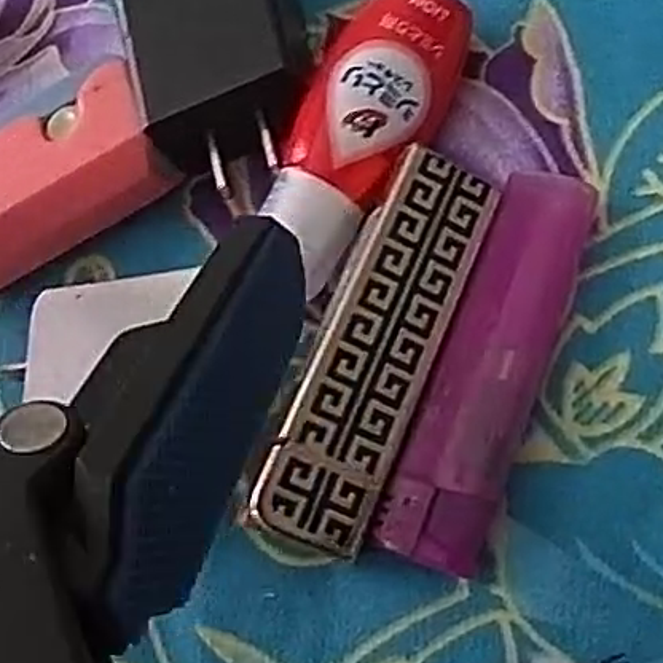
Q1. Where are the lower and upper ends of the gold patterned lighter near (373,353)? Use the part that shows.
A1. (295,545) and (454,160)

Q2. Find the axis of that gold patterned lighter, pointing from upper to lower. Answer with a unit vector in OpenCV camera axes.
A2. x=-0.40, y=0.89, z=-0.21

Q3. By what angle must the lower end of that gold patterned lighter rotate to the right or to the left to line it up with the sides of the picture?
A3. turn it to the right by 22°

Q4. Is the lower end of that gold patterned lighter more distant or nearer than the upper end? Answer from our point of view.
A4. nearer

